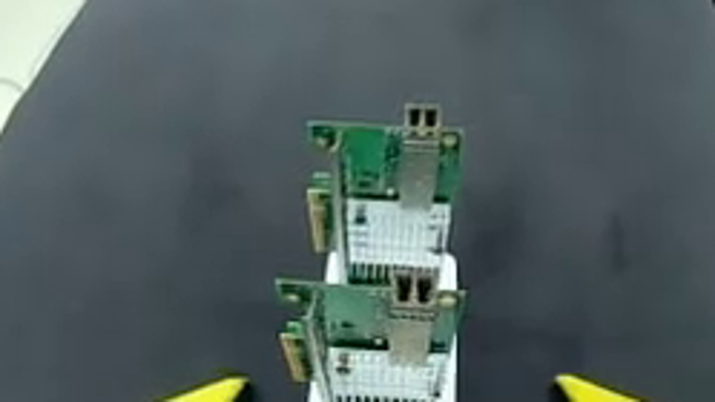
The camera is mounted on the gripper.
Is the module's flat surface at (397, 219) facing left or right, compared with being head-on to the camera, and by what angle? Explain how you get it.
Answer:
Normal (right, down, forward): (-0.16, 0.71, -0.69)
Result: 9° left
